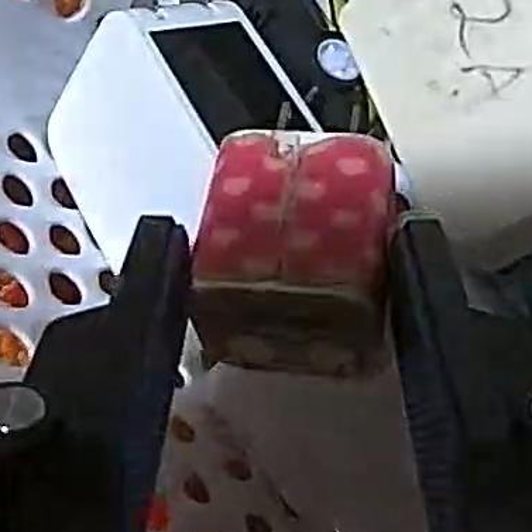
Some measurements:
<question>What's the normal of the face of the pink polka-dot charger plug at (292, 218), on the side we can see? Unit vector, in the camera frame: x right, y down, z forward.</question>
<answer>[-0.13, -0.41, -0.90]</answer>
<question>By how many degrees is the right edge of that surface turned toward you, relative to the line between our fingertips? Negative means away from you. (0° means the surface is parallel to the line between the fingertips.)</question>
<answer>7</answer>
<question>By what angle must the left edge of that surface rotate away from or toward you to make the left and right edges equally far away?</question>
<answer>turn it toward me by 7 deg</answer>
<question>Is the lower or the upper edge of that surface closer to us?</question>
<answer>the lower edge</answer>
